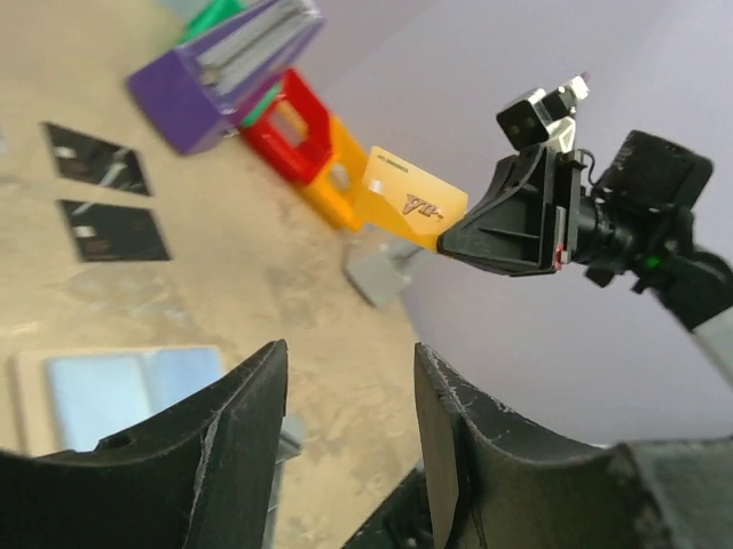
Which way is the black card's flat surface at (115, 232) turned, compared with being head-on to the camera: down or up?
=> up
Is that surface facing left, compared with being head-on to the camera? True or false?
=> false
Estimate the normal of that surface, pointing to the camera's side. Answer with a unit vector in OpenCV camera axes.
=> [0.81, -0.46, -0.36]
